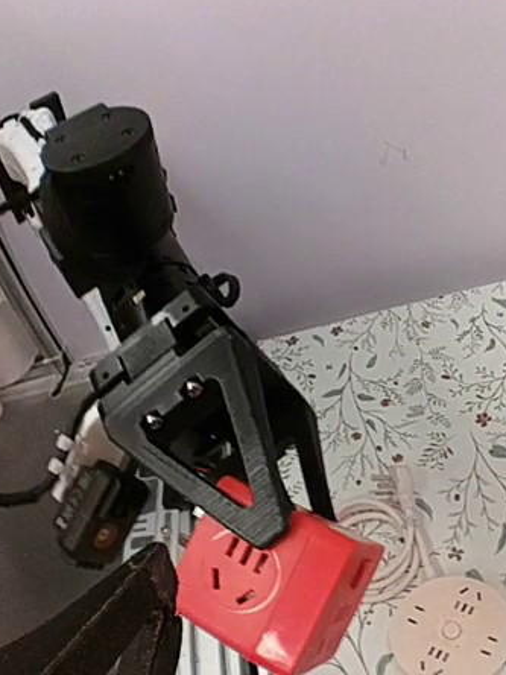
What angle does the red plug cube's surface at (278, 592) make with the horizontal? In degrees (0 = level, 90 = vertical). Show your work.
Normal (right, down, forward): (-0.40, -0.44, -0.81)
Up: (-0.29, -0.74, -0.61)
Result: 22°

